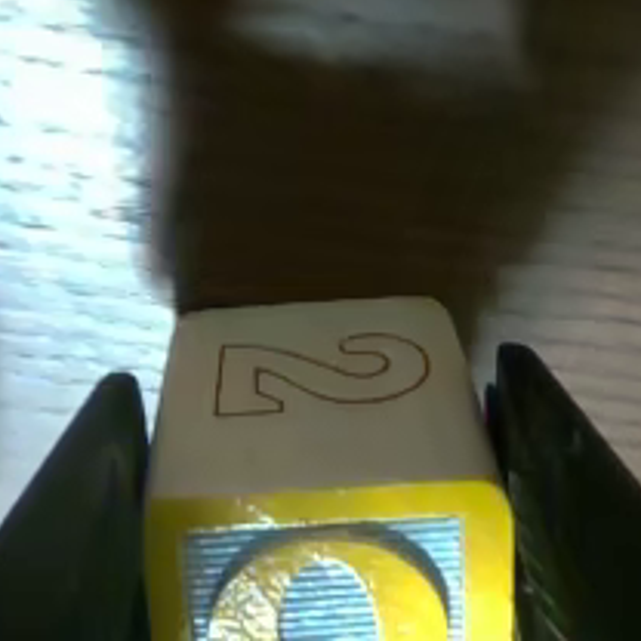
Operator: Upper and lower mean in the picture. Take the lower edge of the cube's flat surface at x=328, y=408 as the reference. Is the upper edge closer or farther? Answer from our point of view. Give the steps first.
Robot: Normal (right, down, forward): [-0.05, -0.87, -0.49]
Result: farther
